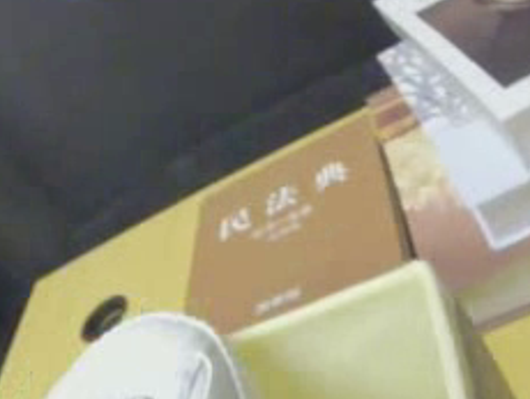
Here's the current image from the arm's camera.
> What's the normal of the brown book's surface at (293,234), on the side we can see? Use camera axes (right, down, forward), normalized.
[-0.60, -0.68, -0.43]
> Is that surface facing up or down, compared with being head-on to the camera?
Up
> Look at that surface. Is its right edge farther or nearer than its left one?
Nearer
